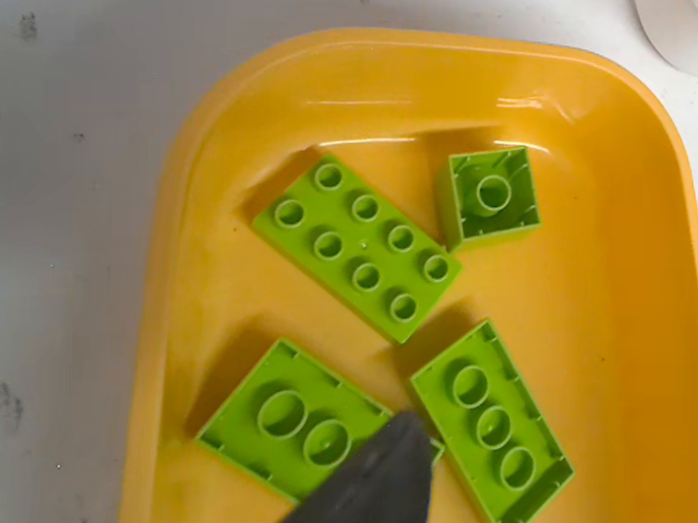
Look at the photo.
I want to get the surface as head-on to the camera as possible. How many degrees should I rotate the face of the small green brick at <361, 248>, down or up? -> Turn it 10° down
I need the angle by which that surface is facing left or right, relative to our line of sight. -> 7° right
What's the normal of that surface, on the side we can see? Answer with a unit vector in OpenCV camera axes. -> [0.11, -0.16, -0.98]
